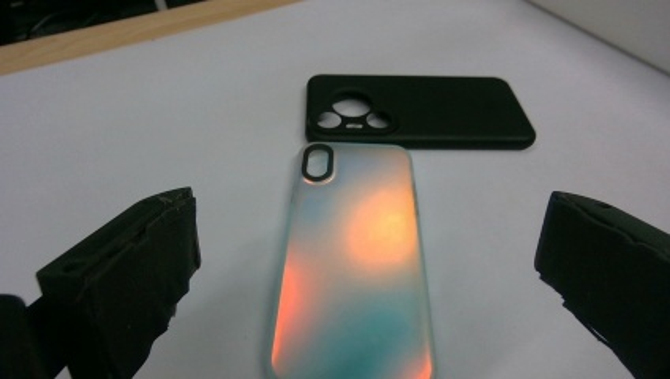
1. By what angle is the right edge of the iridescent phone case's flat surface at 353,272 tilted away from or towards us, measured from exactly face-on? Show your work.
Normal (right, down, forward): [0.05, -0.59, -0.80]
Result: Away by 6°
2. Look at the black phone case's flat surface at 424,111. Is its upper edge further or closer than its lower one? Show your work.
Normal (right, down, forward): [0.04, -0.60, -0.80]
Result: Further
